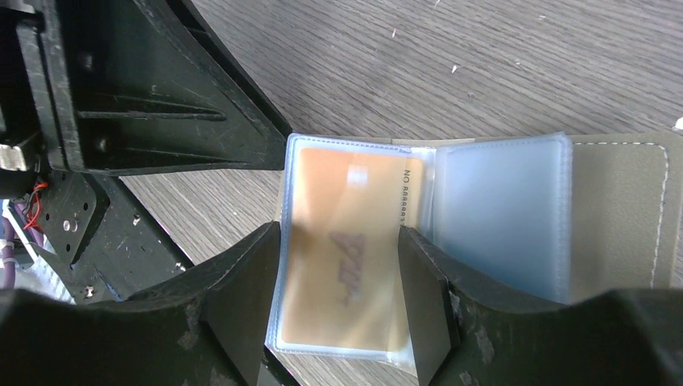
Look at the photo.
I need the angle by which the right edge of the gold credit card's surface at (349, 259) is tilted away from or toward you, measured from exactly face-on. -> 1° away
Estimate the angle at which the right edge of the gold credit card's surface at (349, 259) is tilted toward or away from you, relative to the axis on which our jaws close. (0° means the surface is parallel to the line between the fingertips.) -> 0°
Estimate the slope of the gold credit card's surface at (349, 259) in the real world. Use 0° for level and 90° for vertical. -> 27°
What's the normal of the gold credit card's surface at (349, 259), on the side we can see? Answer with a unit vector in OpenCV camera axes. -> [0.00, 0.02, -1.00]
